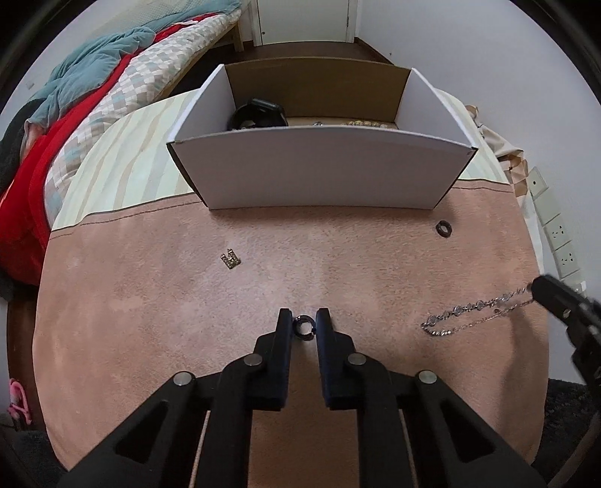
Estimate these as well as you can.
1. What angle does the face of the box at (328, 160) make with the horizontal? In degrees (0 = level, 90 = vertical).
90 degrees
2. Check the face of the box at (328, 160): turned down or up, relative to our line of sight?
down
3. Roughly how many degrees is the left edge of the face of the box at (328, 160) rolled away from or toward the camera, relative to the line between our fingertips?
toward by 1 degree
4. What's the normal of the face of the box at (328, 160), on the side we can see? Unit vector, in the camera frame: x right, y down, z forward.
(0.01, 0.91, -0.42)
